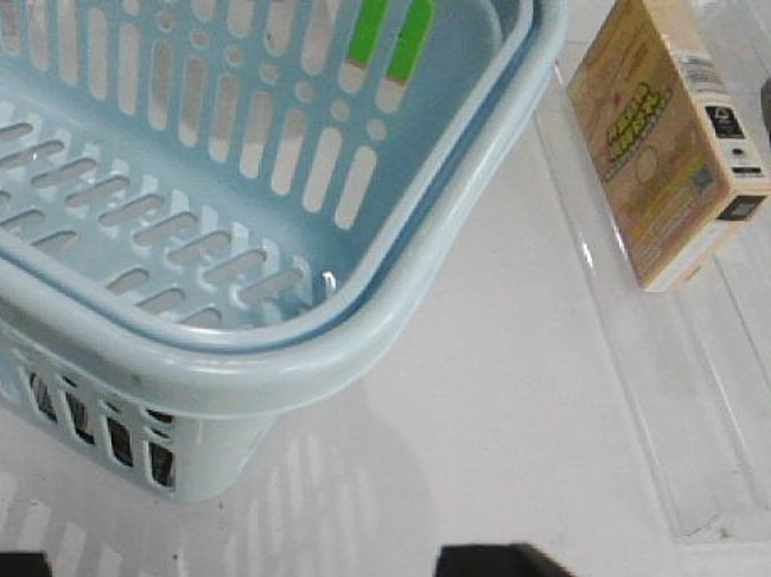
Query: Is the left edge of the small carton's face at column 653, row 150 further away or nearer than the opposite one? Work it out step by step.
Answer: Normal (right, down, forward): x=-0.95, y=-0.01, z=-0.31
Result: Further away.
